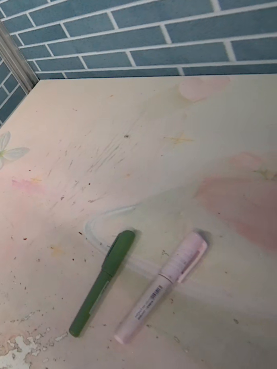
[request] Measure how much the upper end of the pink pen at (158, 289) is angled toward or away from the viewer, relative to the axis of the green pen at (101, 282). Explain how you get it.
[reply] Ends: upper (203, 235); lower (116, 340)
Axis, lower to upper (right, down, forward): x=0.53, y=-0.77, z=0.37
Other ends: upper (130, 229); lower (71, 335)
Other axis, lower to upper: x=0.39, y=-0.80, z=0.45
Result: 4 degrees toward.
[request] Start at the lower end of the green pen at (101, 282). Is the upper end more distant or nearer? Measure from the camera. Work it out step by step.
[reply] Ends: upper (130, 229); lower (71, 335)
Axis, lower to upper (right, down, forward): x=0.39, y=-0.80, z=0.45
Result: More distant.
